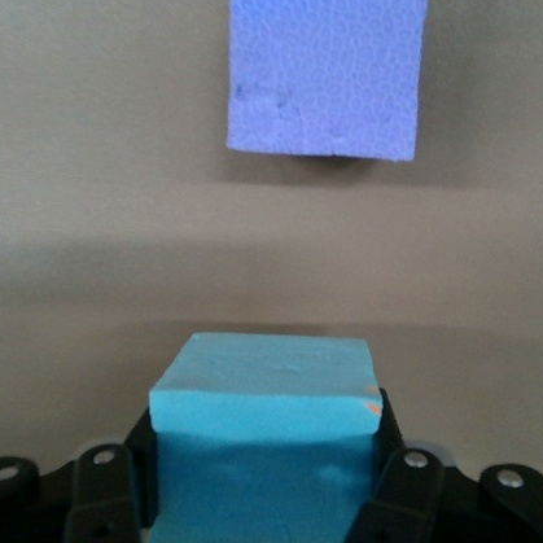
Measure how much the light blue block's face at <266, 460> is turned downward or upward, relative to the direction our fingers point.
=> 3° downward.
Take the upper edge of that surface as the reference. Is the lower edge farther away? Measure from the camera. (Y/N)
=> Y
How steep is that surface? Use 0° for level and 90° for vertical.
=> 7°.
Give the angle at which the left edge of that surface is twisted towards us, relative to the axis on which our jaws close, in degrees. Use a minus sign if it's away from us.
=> 0
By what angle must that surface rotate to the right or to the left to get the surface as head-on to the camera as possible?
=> Turn it 4° to the right.
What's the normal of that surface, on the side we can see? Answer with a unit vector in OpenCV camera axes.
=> x=-0.06, y=0.21, z=-0.98
